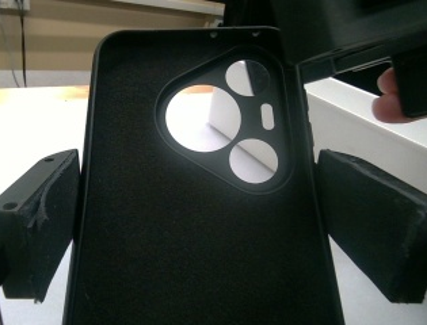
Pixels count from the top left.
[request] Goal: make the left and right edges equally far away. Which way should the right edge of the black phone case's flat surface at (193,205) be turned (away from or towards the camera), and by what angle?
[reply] turn it 5 deg towards the camera
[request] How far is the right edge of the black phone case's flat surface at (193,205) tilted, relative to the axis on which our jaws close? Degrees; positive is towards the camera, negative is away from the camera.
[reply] 0
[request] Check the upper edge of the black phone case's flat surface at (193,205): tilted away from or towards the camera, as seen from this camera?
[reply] away
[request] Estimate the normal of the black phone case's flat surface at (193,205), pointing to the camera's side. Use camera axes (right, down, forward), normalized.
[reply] [0.15, -0.35, -0.92]
